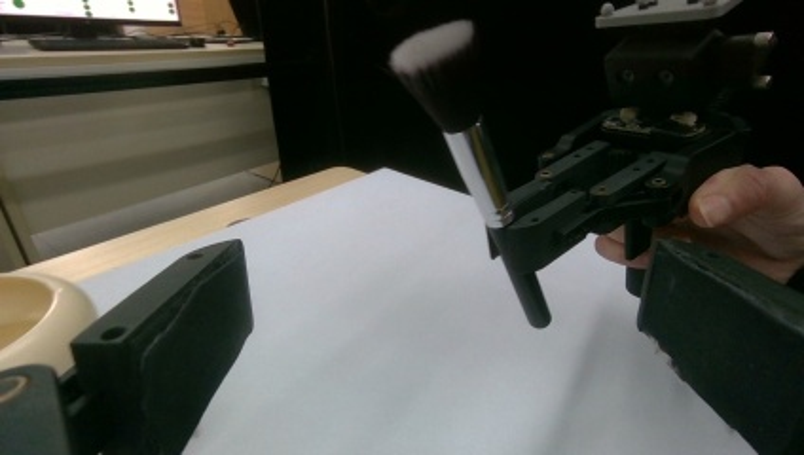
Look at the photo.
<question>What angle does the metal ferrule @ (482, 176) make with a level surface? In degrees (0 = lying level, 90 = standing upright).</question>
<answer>60 deg</answer>
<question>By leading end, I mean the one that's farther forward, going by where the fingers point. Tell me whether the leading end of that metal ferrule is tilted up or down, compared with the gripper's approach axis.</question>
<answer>down</answer>
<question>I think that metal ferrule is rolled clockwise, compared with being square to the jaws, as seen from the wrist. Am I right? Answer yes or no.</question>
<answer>no</answer>
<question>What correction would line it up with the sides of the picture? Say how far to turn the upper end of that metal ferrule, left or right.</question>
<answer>turn it 22 deg right</answer>
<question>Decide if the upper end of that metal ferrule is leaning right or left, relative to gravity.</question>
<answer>left</answer>
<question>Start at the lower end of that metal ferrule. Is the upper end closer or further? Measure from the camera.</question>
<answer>closer</answer>
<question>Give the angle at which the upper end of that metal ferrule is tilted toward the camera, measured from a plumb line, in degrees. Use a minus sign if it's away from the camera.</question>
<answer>19</answer>
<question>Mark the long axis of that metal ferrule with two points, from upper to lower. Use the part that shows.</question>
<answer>(462, 125) and (503, 226)</answer>
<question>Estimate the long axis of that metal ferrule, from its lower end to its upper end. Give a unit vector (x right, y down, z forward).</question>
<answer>(-0.42, -0.70, -0.58)</answer>
